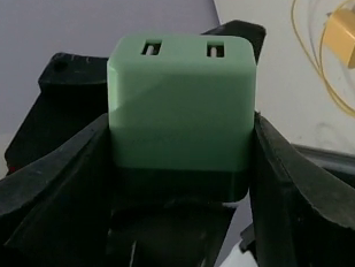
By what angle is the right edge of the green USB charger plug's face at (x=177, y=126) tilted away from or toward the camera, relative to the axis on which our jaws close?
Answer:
toward the camera by 3 deg
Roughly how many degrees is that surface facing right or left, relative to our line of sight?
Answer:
left by 7 deg
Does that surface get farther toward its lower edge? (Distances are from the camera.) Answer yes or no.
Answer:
yes
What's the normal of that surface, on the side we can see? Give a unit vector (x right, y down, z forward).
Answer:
[-0.10, 0.44, -0.89]
